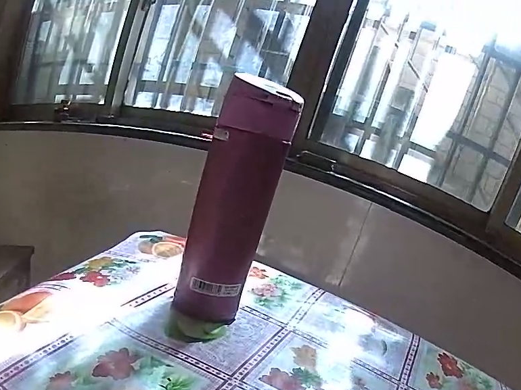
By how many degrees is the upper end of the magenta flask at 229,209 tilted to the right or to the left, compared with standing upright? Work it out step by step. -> Ends: upper 269,79; lower 195,343
Axis, lower to upper (right, down, forward): x=0.28, y=-0.95, z=-0.14
Up: x=0.26, y=-0.95, z=-0.15
Result: 1° to the right
